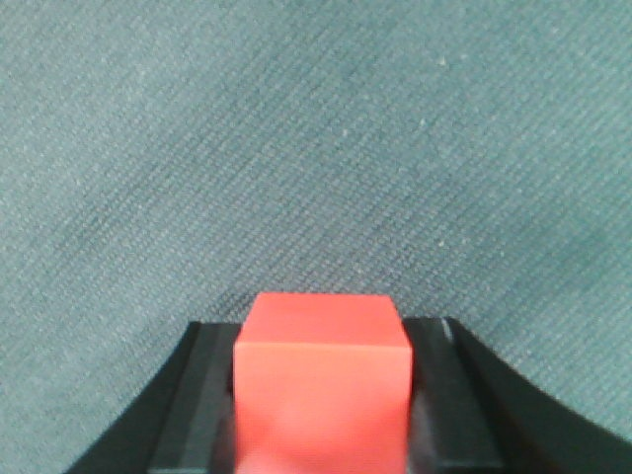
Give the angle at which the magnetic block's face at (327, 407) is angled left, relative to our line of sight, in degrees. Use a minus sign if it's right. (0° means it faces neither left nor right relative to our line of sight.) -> -3
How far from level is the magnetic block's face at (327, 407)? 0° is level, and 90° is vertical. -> 8 degrees
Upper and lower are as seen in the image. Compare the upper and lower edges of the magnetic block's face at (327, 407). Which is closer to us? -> the upper edge
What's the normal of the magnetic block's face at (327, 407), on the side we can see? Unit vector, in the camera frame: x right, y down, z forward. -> [0.02, 0.19, -0.98]
